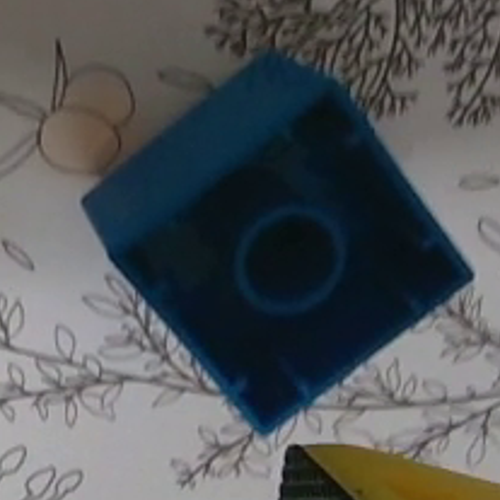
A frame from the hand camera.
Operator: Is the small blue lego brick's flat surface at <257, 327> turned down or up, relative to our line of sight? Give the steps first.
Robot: Normal (right, down, forward): x=0.36, y=0.29, z=-0.89
Result: Down.
